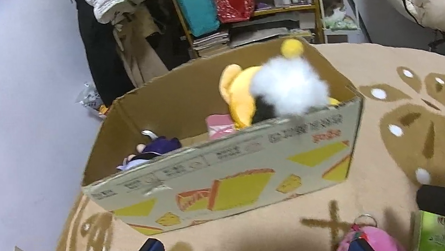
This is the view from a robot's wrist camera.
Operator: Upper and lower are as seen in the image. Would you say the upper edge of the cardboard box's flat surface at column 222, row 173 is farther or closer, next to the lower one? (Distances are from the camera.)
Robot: closer
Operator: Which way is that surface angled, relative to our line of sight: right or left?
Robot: right
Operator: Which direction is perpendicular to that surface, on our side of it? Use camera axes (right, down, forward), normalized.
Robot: (0.12, 0.64, -0.76)
